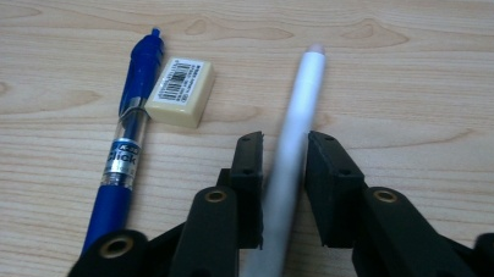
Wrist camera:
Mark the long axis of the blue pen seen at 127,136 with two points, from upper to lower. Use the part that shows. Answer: 152,27 and 101,252
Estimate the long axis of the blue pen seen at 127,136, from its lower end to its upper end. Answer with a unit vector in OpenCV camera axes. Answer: x=-0.02, y=-0.86, z=0.51
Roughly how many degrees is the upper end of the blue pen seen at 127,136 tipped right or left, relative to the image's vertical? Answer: right by 13 deg
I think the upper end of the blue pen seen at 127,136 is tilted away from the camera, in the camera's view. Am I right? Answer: yes
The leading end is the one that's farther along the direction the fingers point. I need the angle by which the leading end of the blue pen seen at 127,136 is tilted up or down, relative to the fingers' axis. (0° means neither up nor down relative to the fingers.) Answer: up by 43 deg
